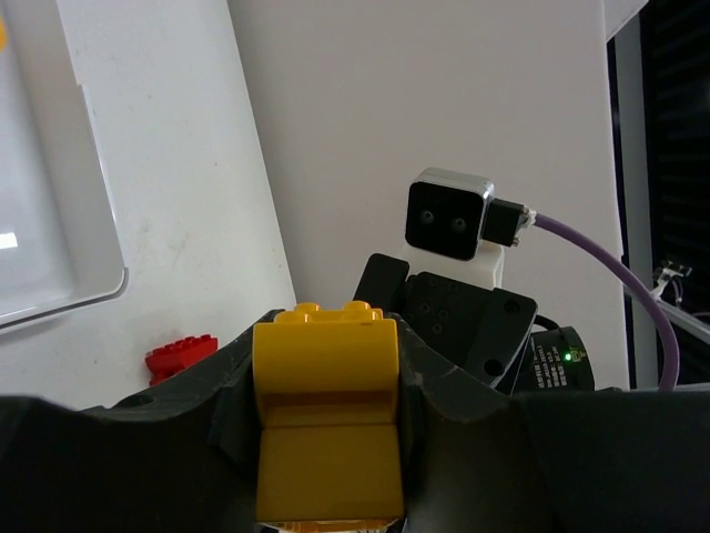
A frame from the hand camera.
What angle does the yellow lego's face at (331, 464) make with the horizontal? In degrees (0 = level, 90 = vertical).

81°

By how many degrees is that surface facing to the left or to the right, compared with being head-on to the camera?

to the left by 7°

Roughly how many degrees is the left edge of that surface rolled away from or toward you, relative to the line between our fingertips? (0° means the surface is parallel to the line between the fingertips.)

away from me by 3°

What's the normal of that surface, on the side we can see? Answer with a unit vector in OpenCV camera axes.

[-0.07, -0.52, -0.85]

